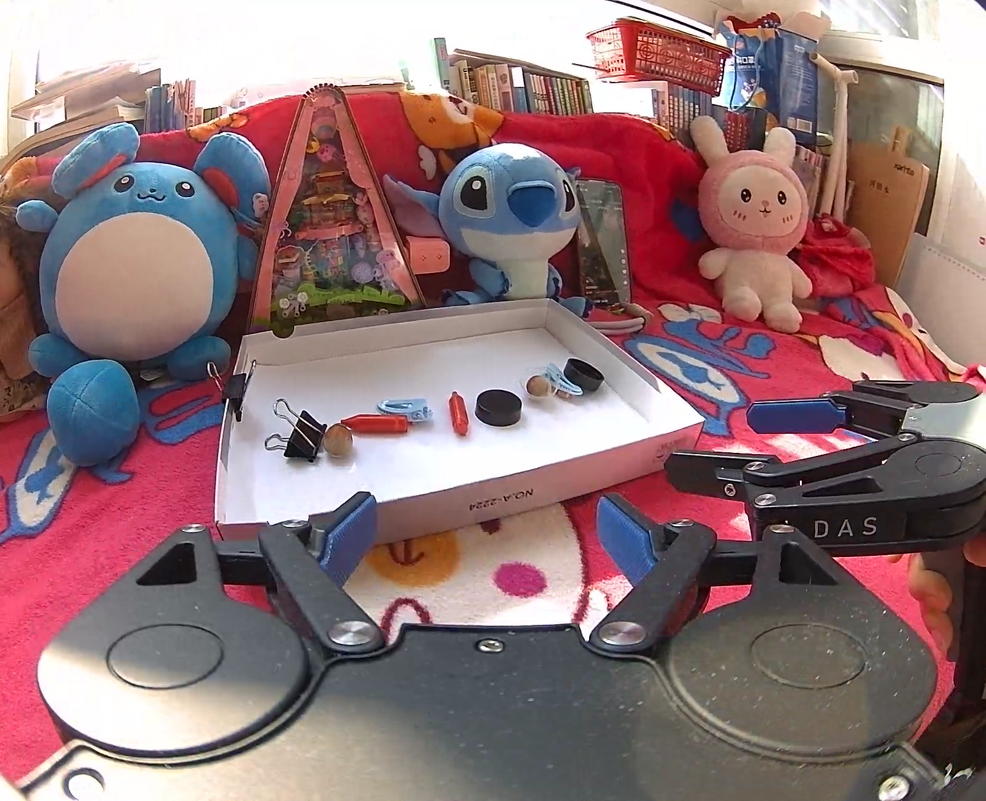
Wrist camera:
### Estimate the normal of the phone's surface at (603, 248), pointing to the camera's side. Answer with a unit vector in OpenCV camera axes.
[0.35, 0.17, -0.92]

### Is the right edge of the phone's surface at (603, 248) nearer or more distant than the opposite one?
more distant

